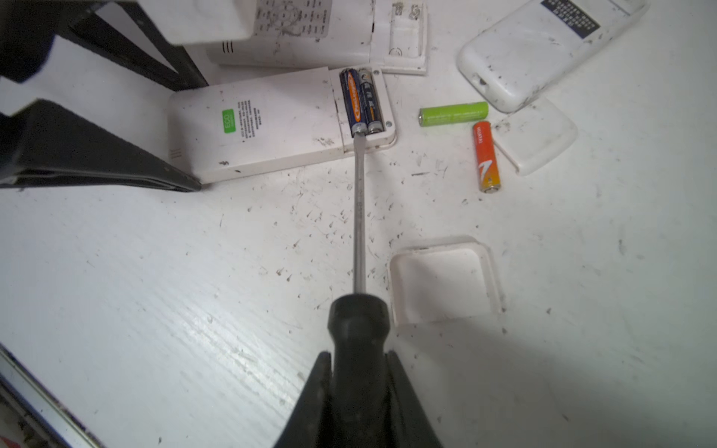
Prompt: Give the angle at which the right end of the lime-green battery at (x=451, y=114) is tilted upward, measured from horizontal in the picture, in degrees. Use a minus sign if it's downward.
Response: 6

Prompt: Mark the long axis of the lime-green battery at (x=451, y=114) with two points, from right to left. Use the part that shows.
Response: (x=488, y=110) and (x=418, y=118)

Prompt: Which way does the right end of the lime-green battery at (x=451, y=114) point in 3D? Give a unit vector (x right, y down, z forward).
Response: x=0.99, y=-0.10, z=0.00

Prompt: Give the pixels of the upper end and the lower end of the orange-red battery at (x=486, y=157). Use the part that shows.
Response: (x=481, y=121) and (x=490, y=193)

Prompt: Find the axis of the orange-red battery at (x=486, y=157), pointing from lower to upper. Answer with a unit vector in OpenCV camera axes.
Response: x=0.02, y=-0.97, z=0.25

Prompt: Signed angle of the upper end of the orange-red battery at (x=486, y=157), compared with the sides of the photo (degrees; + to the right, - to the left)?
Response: -7

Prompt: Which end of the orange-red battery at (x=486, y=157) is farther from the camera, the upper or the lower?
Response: The upper end

